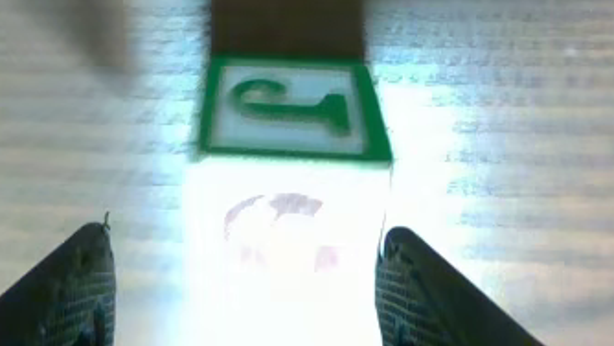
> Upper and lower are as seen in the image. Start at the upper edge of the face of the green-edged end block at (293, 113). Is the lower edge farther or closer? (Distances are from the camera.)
closer
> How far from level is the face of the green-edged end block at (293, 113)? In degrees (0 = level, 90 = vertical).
89 deg
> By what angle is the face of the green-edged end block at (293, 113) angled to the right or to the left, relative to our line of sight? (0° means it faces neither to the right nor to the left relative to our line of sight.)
8 deg to the right
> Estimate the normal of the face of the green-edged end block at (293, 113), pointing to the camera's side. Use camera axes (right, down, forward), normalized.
[0.10, -0.76, -0.64]
